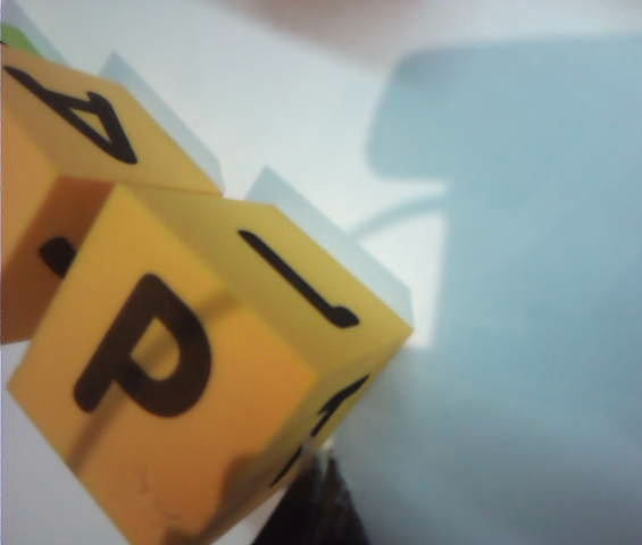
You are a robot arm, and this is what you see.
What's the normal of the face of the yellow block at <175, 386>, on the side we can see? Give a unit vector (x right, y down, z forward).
x=-0.41, y=0.05, z=-0.91

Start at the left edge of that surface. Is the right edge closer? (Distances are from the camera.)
yes

